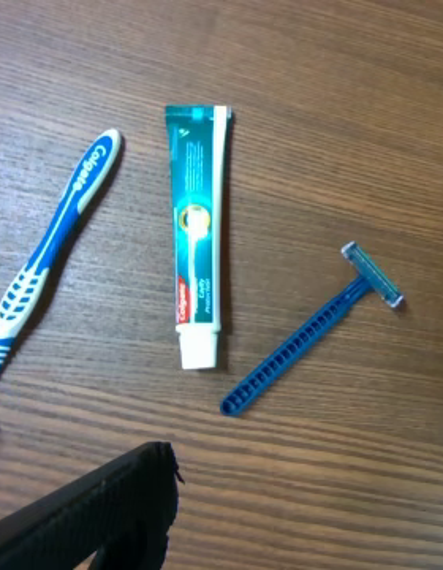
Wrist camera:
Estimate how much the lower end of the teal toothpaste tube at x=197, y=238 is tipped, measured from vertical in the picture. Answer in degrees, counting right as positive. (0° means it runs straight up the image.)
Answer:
0
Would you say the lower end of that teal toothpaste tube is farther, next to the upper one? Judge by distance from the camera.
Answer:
No
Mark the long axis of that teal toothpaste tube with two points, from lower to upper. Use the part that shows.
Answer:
x=196, y=368 and x=198, y=103
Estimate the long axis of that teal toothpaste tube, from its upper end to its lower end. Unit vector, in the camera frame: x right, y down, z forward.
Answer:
[0.01, 0.98, -0.21]
